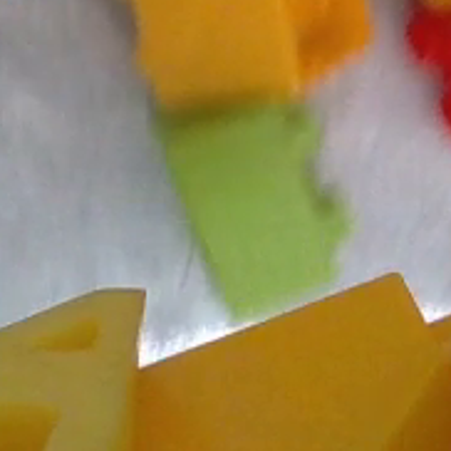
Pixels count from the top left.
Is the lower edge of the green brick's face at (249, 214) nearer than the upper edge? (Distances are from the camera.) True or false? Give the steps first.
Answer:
Normal (right, down, forward): x=0.07, y=0.35, z=-0.93
Result: False.
